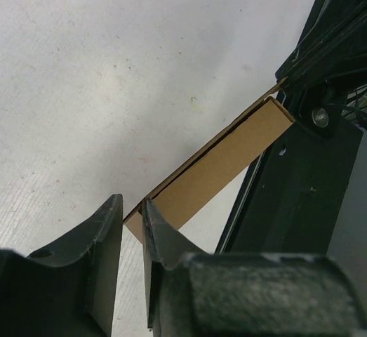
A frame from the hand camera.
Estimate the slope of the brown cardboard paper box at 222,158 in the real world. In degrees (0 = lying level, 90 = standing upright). 5 degrees
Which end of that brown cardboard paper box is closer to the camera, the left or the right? left
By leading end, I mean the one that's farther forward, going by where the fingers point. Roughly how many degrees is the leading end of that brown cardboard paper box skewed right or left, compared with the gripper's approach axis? 49 degrees right
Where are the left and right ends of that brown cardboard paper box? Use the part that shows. 160,215 and 292,92
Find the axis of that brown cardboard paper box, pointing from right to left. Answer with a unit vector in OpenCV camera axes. x=-0.70, y=0.63, z=-0.34
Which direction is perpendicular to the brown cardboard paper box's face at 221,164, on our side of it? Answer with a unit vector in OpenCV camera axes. x=0.39, y=-0.06, z=-0.92
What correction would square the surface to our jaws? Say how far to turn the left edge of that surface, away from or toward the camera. turn it 15 degrees away from the camera
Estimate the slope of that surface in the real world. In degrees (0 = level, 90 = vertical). 6 degrees
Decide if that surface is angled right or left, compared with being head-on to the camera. right
